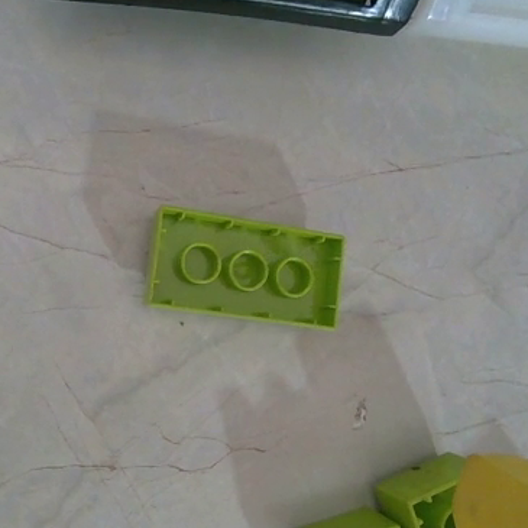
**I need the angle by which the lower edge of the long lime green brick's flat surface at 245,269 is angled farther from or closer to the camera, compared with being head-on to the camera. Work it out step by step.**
Normal (right, down, forward): (0.38, -0.08, -0.92)
Result: closer to the camera by 5°

